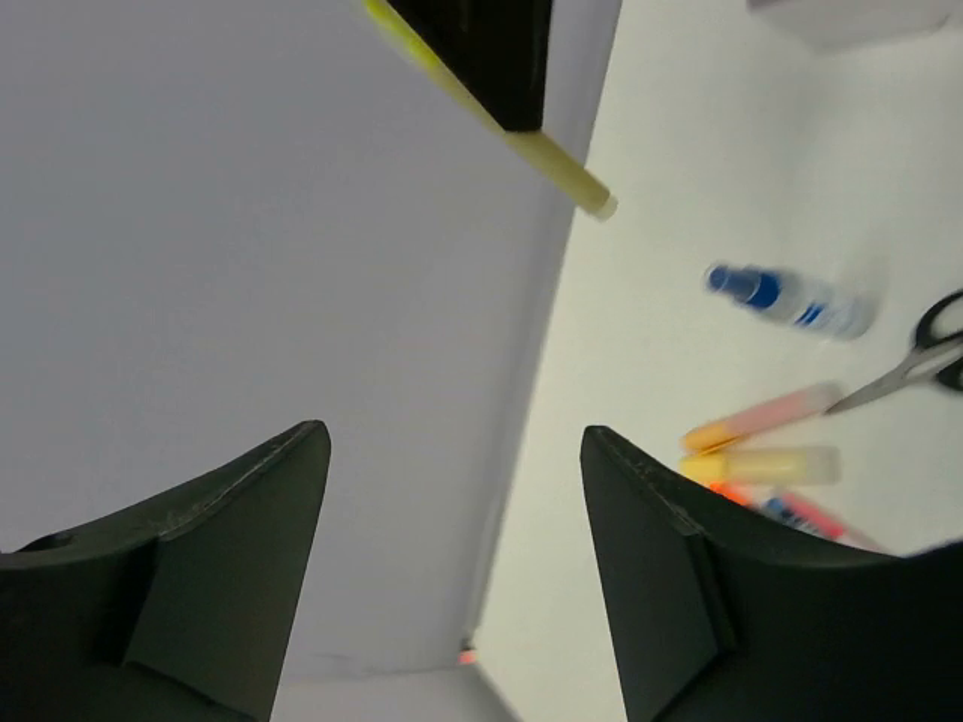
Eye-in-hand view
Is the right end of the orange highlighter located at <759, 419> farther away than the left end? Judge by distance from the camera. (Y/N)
N

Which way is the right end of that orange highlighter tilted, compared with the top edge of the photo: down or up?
up

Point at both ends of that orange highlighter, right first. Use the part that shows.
<841, 390> and <683, 446>

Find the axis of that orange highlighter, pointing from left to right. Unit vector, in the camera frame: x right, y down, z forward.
[0.63, -0.40, -0.67]

